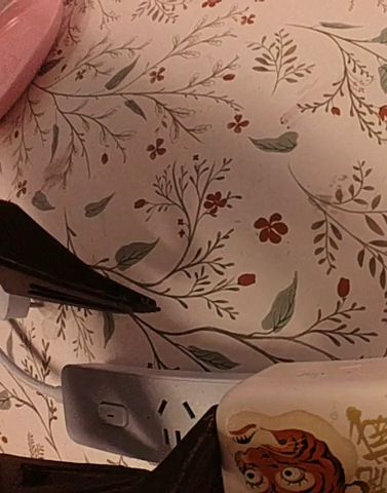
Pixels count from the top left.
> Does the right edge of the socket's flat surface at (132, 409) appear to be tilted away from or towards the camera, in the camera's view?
towards
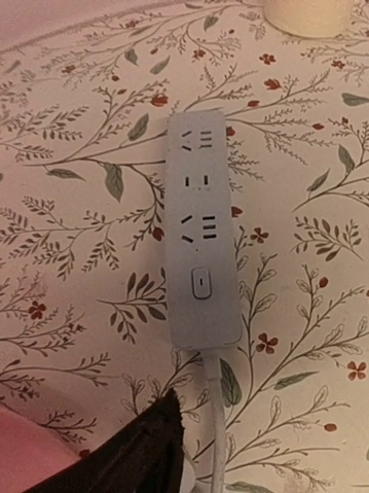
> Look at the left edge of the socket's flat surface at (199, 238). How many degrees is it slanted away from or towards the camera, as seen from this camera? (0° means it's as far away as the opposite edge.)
away by 5°
